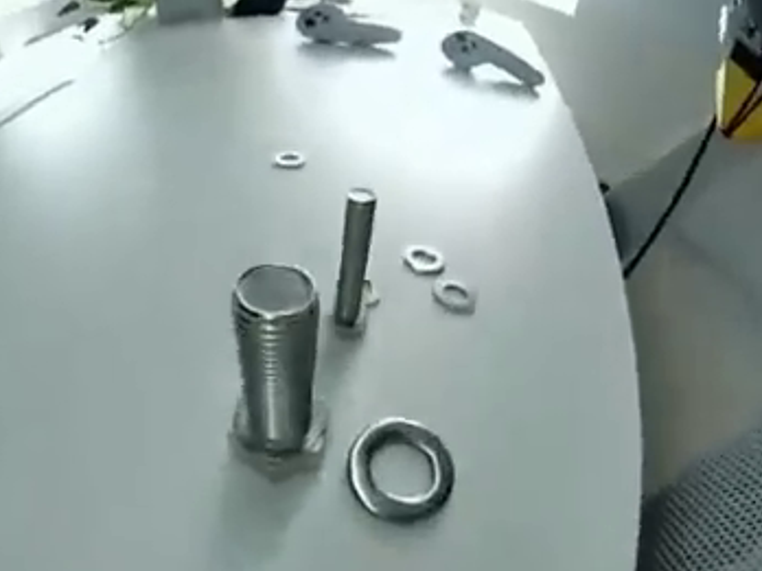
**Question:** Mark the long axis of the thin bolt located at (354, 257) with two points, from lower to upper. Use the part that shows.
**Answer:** (345, 327) and (362, 188)

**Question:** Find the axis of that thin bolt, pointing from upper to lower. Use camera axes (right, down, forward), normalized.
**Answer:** [-0.16, 0.73, 0.67]

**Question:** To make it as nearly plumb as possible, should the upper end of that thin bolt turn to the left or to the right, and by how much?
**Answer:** 0°

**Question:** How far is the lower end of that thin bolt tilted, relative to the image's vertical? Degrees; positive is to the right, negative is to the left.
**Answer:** -7

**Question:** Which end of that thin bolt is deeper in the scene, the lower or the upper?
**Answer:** lower

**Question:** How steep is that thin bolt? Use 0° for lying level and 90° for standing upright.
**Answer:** 90°

